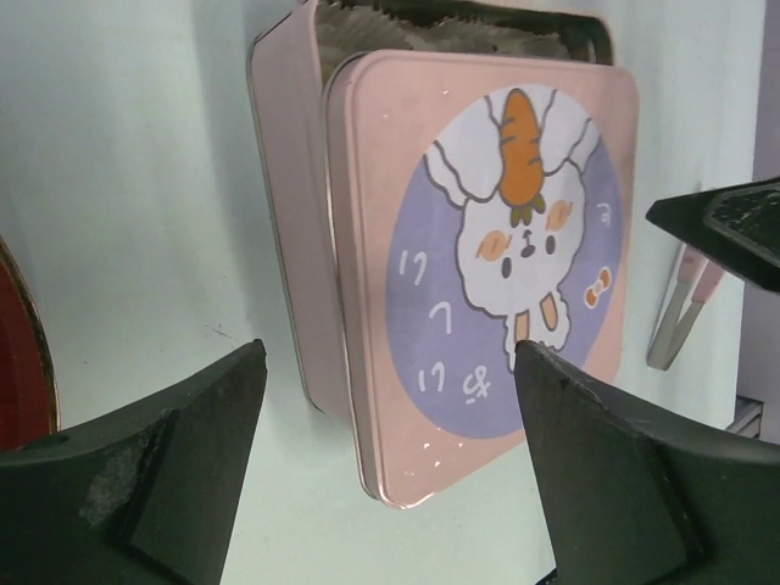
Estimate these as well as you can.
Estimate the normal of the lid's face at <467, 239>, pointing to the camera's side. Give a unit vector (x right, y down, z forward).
(0.59, 0.15, -0.80)

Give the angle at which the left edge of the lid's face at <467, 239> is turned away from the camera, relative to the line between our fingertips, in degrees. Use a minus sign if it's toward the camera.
-37

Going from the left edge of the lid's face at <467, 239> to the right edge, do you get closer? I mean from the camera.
No.

